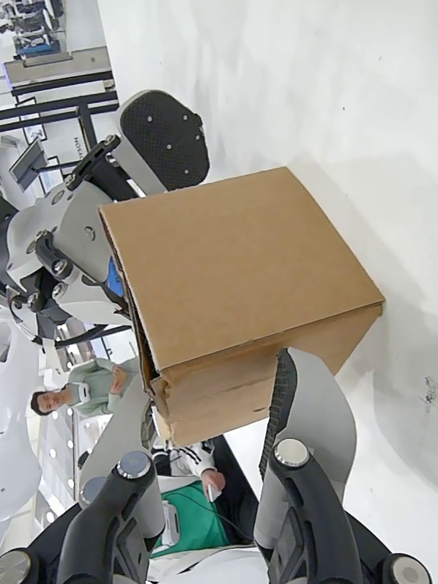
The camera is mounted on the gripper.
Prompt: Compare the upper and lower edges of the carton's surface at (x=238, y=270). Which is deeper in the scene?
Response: the upper edge

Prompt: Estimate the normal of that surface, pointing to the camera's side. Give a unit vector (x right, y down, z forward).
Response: [0.04, -0.68, -0.74]

